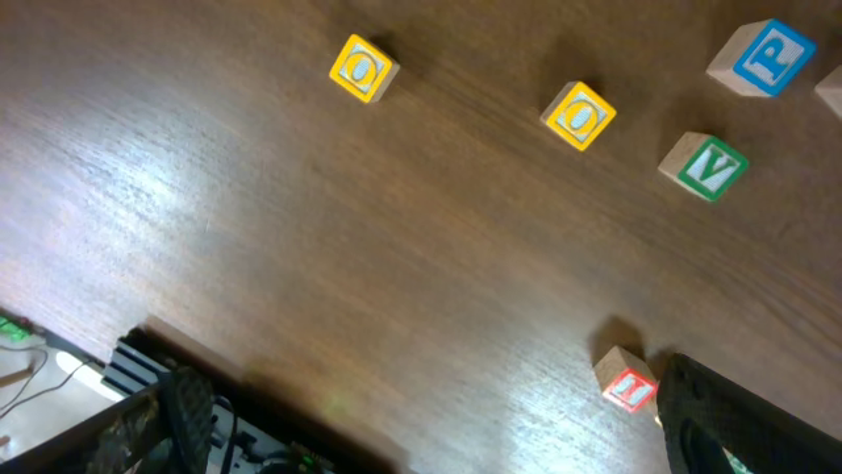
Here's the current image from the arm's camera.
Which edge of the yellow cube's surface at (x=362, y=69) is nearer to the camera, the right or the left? Right
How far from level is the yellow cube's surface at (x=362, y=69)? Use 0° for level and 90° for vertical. 3 degrees
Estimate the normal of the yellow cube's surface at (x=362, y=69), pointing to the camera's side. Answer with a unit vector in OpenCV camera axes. (-0.08, 0.34, -0.94)
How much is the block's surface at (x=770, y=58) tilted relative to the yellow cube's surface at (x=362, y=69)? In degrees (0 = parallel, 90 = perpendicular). 3 degrees
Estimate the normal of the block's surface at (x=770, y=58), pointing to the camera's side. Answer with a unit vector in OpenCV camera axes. (-0.12, 0.31, -0.94)
